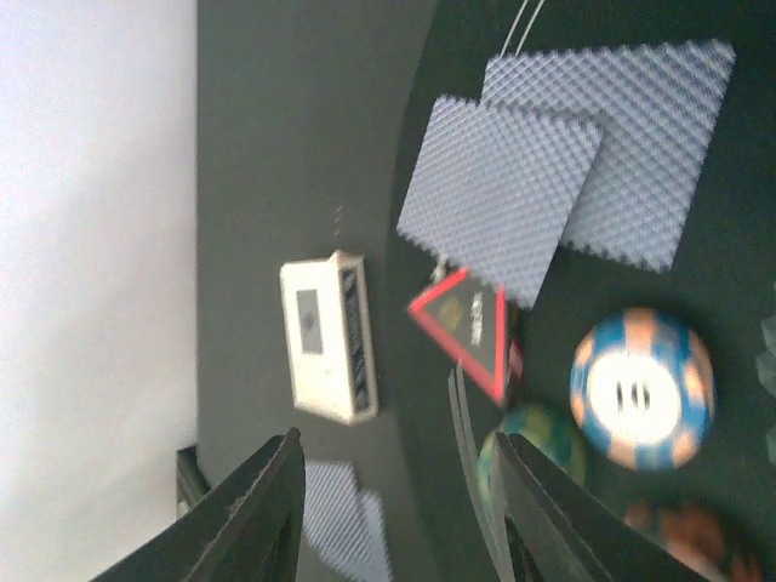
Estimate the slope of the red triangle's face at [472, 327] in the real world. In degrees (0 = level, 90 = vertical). 1 deg
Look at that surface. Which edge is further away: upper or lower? The lower edge
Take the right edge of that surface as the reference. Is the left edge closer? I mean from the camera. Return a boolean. False
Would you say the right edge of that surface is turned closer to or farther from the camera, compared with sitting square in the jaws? Closer to the camera
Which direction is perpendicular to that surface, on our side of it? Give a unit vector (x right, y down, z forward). [-0.77, 0.09, -0.63]
